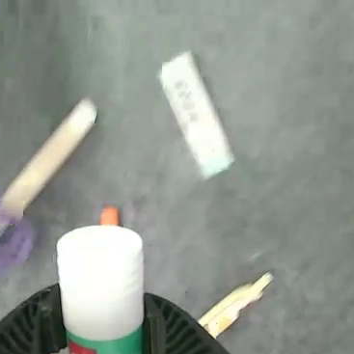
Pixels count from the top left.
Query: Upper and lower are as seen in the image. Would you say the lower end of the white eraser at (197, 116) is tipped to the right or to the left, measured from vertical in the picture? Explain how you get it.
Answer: Ends: lower (219, 172); upper (173, 57)
Result: right
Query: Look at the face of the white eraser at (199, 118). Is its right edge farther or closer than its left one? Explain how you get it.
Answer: Normal (right, down, forward): x=0.15, y=0.02, z=-0.99
Result: farther
